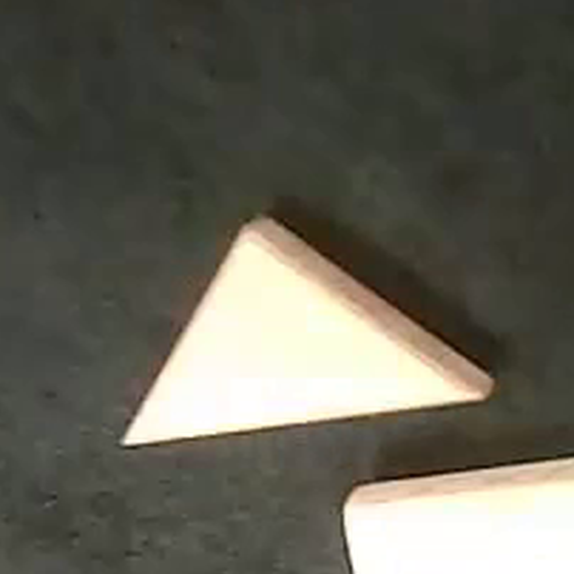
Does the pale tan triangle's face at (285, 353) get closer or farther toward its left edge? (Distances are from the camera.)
Farther

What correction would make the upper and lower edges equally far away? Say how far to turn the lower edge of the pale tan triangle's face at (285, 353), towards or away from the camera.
Turn it 16 degrees towards the camera

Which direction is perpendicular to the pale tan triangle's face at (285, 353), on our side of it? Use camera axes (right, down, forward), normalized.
(-0.28, 0.21, -0.94)

